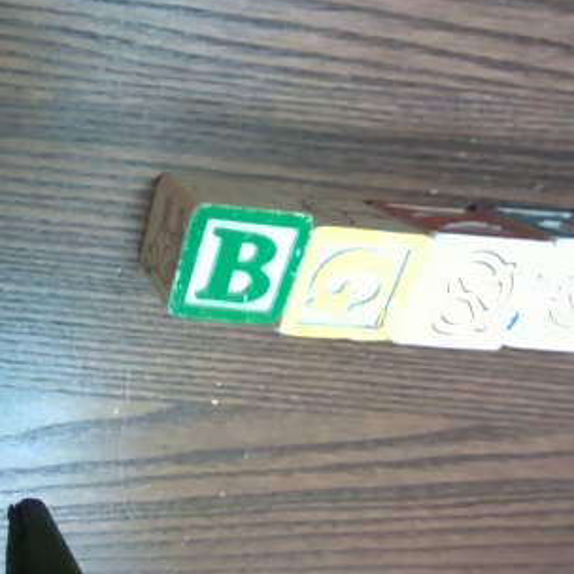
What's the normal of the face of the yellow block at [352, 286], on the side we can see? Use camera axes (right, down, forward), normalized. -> [0.41, 0.40, -0.82]
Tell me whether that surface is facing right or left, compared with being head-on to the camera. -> right
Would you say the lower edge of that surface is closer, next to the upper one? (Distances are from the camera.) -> nope
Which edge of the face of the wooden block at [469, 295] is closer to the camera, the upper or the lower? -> the upper edge
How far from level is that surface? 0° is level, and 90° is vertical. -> 1 deg
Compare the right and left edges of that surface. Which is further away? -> the right edge
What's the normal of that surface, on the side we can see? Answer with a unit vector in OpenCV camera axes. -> [0.41, 0.40, -0.82]
